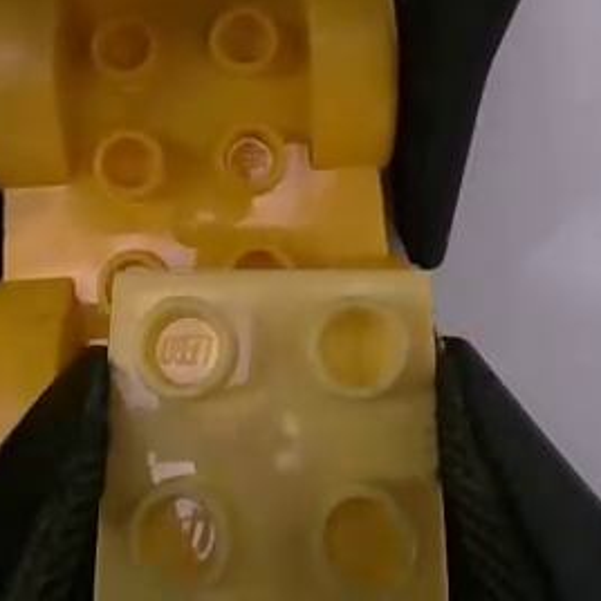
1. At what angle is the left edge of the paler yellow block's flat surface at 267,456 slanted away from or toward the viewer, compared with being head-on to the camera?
toward by 1 degree
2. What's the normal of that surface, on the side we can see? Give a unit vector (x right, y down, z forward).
[0.05, -0.02, -1.00]
